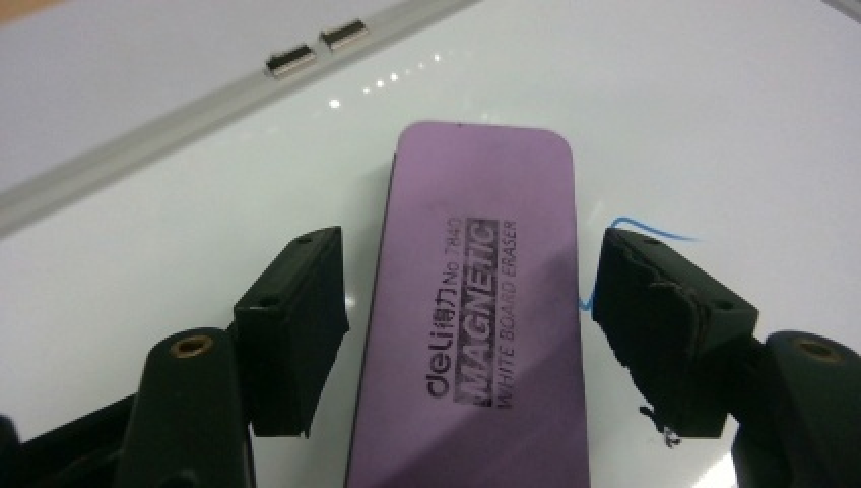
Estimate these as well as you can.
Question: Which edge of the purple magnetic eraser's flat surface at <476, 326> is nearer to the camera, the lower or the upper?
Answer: The lower edge

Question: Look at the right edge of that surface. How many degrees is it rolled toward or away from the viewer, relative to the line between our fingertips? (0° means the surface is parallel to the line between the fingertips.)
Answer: 1° away from the viewer

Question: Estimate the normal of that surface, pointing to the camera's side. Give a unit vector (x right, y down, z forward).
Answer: [0.02, -0.43, -0.90]

